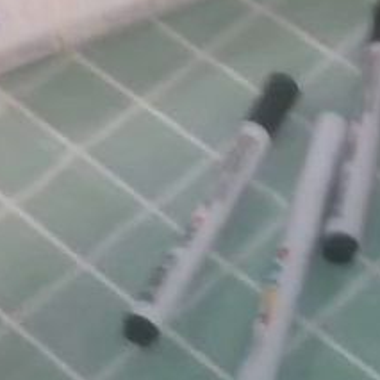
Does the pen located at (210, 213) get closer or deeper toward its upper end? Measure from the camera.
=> Deeper.
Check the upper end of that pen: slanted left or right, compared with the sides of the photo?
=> Right.
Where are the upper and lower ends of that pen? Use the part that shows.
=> (289, 77) and (134, 343)
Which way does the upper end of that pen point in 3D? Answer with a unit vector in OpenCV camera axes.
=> (0.44, -0.71, 0.55)
